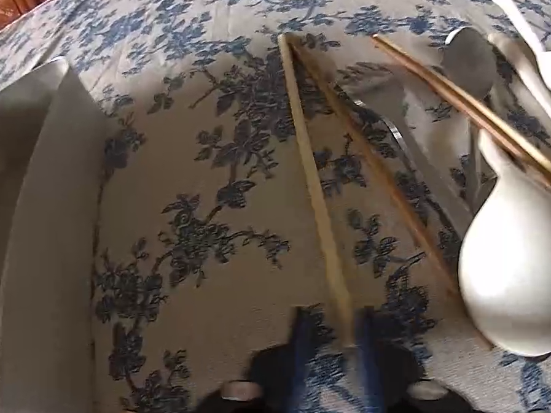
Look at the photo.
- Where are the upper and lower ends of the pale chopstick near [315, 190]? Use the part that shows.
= [280, 34] and [351, 346]
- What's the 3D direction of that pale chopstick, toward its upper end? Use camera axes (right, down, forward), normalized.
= x=-0.13, y=-0.82, z=0.56
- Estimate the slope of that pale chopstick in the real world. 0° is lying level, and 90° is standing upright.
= 1 degree
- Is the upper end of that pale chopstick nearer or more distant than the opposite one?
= more distant
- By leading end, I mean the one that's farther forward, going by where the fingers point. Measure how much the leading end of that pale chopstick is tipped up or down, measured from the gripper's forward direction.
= up by 44 degrees
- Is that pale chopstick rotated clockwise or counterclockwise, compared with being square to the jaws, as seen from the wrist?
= counterclockwise
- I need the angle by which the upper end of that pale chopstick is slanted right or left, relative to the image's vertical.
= left by 13 degrees
